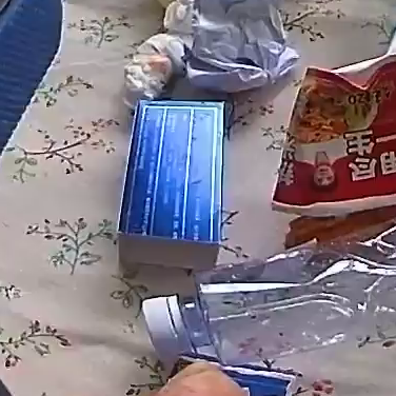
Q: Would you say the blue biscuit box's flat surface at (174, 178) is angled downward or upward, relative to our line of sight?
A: Up
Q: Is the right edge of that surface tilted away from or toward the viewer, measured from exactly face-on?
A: Toward
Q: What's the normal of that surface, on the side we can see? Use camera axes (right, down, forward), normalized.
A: (-0.13, -0.58, -0.81)
